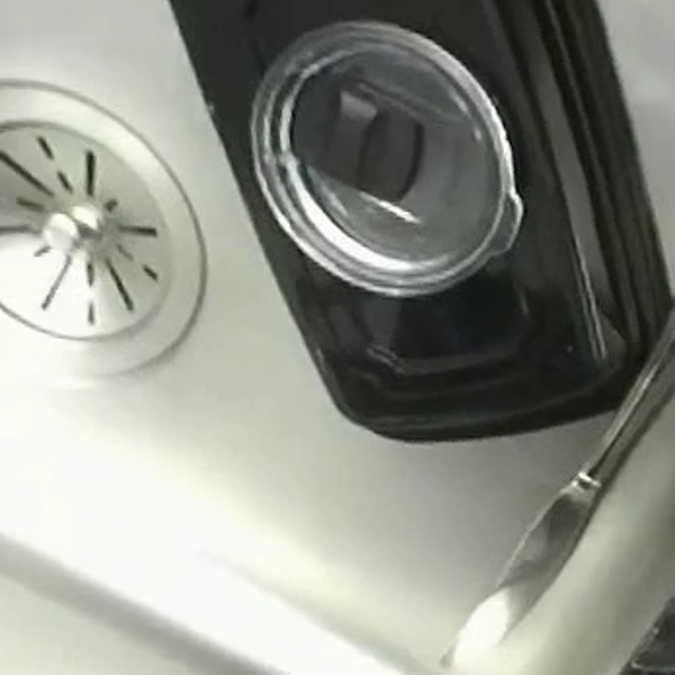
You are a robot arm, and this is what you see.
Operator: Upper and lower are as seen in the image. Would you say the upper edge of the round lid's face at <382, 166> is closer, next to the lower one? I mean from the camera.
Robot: Yes
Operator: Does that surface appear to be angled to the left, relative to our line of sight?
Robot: Yes
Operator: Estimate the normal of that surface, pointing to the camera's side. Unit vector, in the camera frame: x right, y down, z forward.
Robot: (-0.34, 0.35, -0.87)
